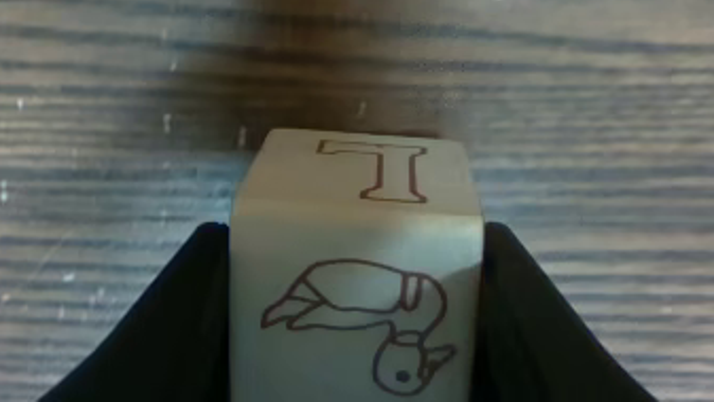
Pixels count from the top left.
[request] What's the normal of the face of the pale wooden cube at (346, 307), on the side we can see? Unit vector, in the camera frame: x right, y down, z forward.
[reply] (0.02, 0.33, -0.95)
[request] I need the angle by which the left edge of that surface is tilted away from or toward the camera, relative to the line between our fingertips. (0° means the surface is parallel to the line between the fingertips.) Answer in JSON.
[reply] {"direction": "away", "degrees": 1}
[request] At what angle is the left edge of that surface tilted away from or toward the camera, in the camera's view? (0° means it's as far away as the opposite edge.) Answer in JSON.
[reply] {"direction": "none", "degrees": 0}
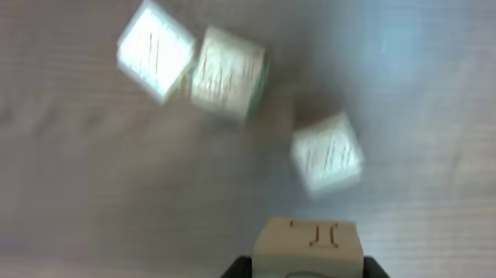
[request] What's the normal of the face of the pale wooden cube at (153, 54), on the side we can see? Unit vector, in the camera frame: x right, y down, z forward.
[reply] (-0.21, 0.24, -0.95)
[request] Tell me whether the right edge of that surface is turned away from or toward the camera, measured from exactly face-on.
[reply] Toward.
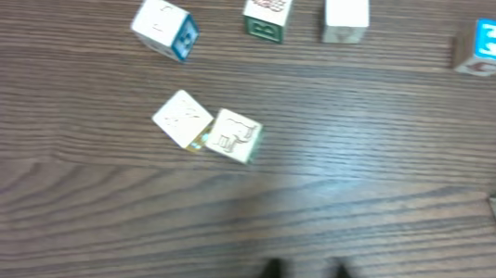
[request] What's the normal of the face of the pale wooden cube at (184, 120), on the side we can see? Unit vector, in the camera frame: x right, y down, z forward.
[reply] (-0.12, -0.15, -0.98)
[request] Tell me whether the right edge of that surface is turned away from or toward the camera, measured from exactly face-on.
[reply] Toward.
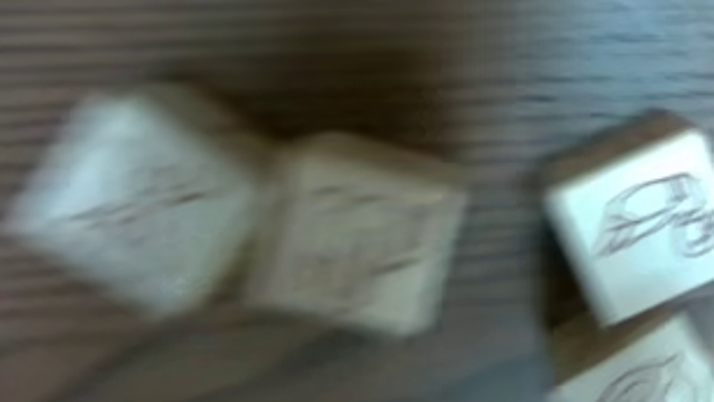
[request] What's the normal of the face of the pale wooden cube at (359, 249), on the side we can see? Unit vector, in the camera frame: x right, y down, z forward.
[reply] (-0.18, 0.18, -0.97)
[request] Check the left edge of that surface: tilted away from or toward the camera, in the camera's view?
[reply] Away.
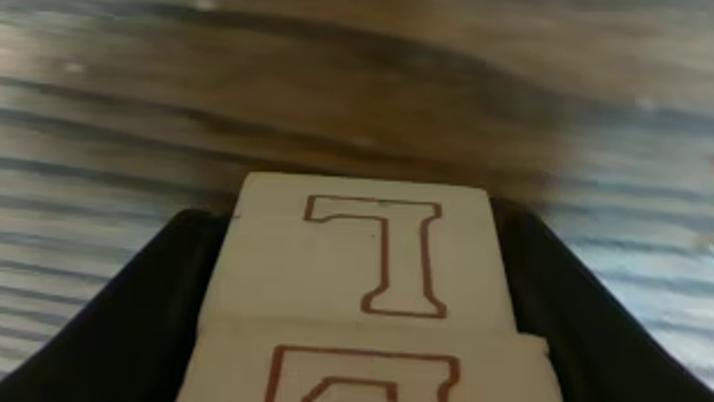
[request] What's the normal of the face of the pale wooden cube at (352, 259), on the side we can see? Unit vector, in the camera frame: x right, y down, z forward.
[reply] (0.06, -0.81, -0.59)
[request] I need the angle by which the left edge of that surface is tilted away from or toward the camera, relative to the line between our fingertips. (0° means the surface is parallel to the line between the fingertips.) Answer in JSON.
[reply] {"direction": "toward", "degrees": 2}
